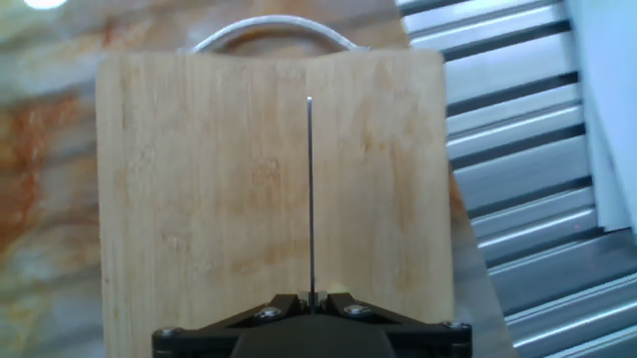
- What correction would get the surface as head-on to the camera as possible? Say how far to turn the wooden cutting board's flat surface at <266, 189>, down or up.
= turn it up by 2°
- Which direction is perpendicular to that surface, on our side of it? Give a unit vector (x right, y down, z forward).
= x=0.08, y=0.01, z=-1.00
